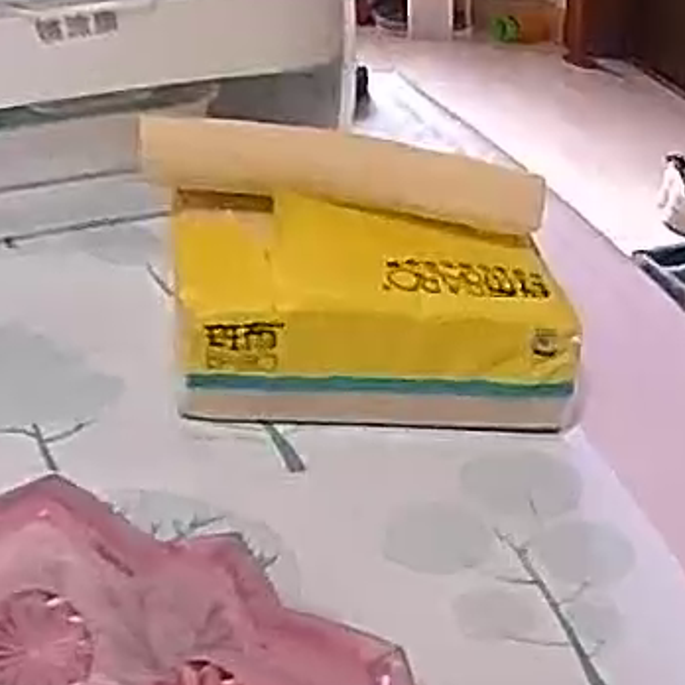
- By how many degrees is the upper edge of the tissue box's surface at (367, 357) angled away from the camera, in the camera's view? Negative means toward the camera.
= -33
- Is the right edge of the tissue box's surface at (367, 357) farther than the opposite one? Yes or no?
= Yes
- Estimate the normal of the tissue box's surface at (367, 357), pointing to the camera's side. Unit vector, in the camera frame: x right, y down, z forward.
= x=0.13, y=0.52, z=-0.84
